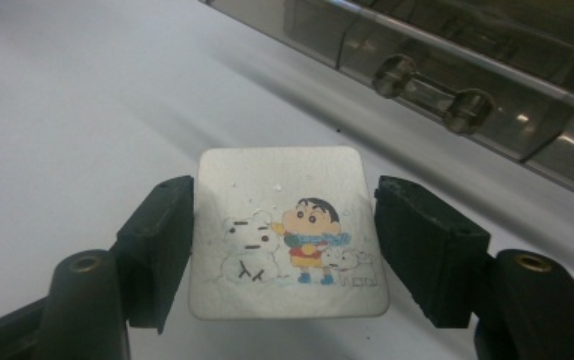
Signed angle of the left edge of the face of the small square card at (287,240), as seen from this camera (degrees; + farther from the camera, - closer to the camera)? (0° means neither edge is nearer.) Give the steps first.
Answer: Normal (right, down, forward): (0.07, -0.45, -0.89)
Result: -4
